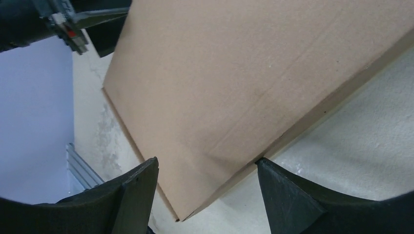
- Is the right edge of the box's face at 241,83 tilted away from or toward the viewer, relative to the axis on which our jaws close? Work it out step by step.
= Normal (right, down, forward): x=-0.64, y=0.11, z=-0.76
Line between the fingertips: x=1.00, y=0.00, z=-0.01
Result: Toward.
